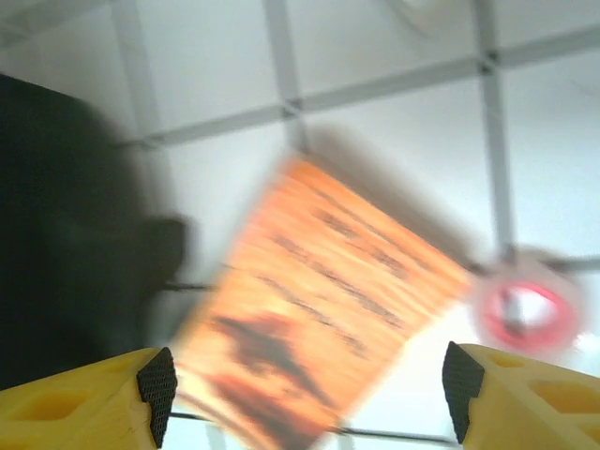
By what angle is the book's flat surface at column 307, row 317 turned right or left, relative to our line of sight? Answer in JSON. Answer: {"direction": "left", "degrees": 17}
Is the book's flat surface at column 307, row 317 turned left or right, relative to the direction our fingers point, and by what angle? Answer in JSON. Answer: {"direction": "left", "degrees": 16}
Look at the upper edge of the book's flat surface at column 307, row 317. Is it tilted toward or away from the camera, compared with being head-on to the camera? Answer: Toward.
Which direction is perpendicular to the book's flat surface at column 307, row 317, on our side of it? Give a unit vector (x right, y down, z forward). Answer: x=-0.28, y=0.23, z=-0.93
